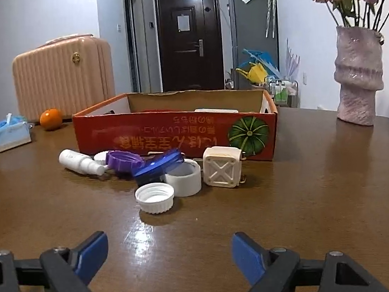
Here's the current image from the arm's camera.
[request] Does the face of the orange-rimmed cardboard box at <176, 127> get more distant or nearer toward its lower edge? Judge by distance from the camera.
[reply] More distant.
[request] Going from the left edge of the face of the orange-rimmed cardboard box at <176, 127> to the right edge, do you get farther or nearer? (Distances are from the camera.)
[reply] Nearer.
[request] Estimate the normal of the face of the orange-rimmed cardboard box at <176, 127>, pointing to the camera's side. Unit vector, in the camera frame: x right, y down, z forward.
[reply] x=-0.18, y=0.38, z=-0.90
